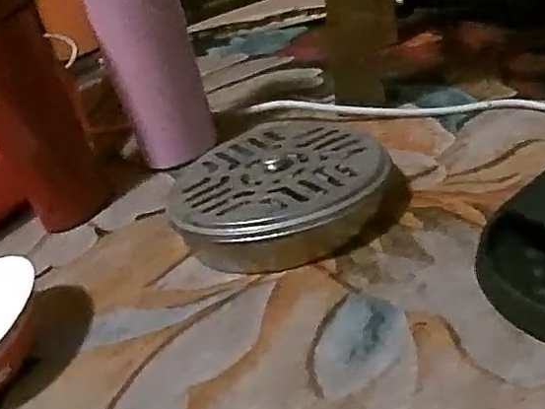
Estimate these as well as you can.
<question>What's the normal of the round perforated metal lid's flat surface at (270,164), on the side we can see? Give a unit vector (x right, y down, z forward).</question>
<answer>x=-0.21, y=-0.83, z=-0.52</answer>
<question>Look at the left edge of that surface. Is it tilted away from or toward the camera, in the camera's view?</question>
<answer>away</answer>
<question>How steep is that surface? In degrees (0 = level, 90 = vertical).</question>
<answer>2°</answer>
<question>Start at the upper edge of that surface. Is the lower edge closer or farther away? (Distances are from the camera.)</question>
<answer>closer</answer>
